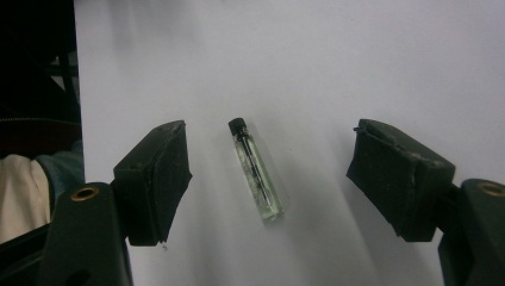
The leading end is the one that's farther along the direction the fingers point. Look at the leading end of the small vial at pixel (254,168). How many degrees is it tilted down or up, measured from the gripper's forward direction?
45° up
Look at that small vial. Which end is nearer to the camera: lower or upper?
lower
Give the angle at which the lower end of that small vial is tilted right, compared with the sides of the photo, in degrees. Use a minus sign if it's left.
22
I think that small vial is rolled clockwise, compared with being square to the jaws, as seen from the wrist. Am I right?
no
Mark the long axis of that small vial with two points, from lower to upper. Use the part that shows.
(274,219) and (234,119)
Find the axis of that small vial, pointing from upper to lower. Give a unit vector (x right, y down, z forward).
x=0.35, y=0.84, z=-0.42
